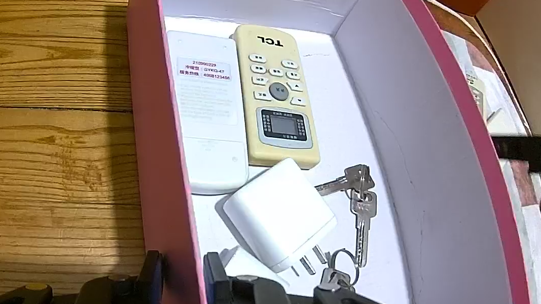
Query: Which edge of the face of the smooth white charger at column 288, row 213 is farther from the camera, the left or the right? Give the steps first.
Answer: Normal (right, down, forward): [0.34, -0.41, -0.85]
Result: right
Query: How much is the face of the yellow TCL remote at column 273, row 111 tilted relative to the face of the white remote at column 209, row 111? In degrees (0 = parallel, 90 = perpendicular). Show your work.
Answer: Normal (right, down, forward): [0.42, -0.41, -0.81]
Other normal: [0.42, -0.40, -0.82]
Result: 1°
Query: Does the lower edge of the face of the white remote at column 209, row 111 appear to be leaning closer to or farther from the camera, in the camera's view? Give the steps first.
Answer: Normal (right, down, forward): [0.42, -0.40, -0.82]
Result: closer
